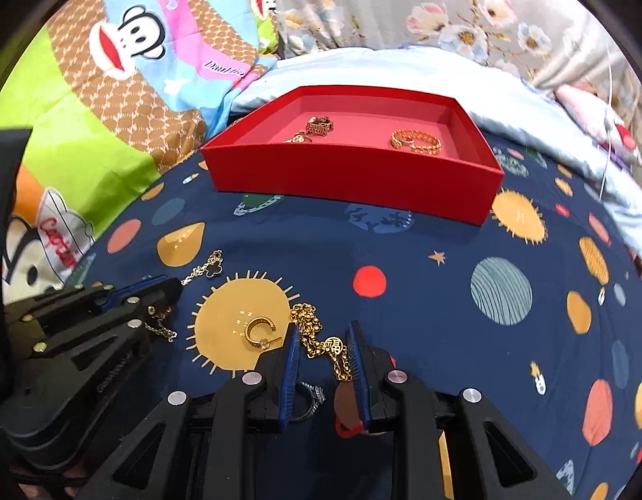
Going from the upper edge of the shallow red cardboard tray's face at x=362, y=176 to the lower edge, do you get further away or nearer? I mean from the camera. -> Further away.
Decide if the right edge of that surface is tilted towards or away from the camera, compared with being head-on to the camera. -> Towards.
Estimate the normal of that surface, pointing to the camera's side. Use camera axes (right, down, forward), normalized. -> (-0.30, 0.75, -0.60)
